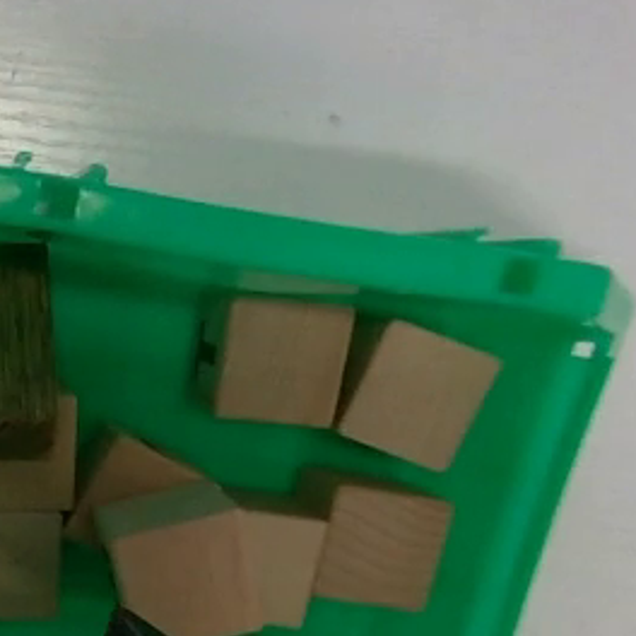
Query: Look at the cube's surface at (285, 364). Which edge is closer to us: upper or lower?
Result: Upper.
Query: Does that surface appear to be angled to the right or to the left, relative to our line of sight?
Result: Right.
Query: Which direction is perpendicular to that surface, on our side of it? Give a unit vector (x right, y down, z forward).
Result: (0.32, 0.12, -0.94)
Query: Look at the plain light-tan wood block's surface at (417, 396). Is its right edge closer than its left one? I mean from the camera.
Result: No.
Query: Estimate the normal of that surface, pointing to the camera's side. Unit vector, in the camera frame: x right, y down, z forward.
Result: (0.36, 0.10, -0.93)
